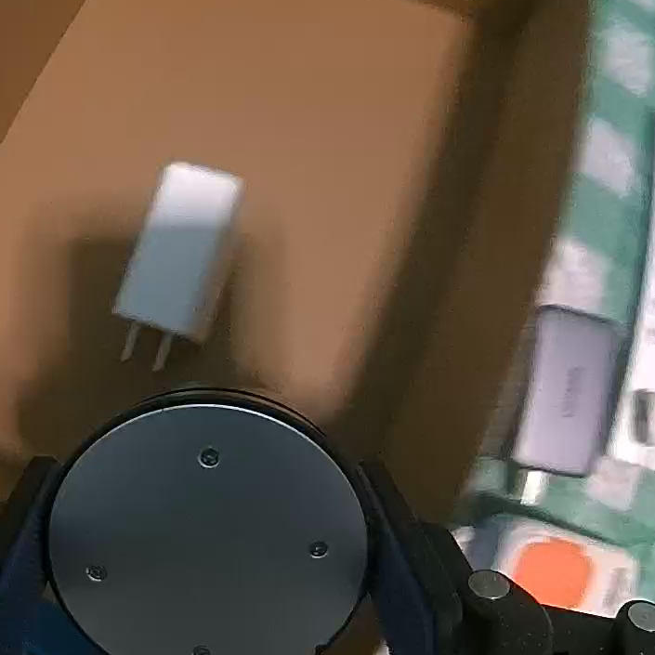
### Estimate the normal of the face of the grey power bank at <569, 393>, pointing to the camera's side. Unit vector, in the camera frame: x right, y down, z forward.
[0.05, -0.08, -1.00]

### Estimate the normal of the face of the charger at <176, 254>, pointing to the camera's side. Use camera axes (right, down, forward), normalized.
[0.05, -0.10, -0.99]

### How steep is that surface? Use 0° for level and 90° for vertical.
1 deg

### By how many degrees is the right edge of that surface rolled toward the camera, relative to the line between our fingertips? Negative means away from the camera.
9

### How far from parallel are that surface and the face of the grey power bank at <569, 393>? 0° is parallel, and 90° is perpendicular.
1 deg

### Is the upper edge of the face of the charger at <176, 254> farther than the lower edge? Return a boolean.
true

